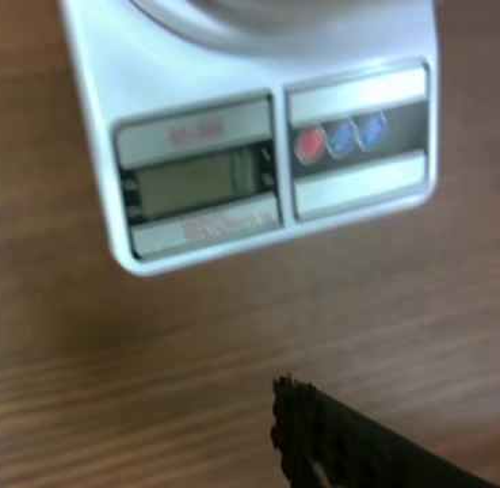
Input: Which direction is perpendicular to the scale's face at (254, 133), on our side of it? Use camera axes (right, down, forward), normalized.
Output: x=0.52, y=0.20, z=-0.83
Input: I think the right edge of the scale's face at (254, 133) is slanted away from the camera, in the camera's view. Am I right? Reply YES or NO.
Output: YES
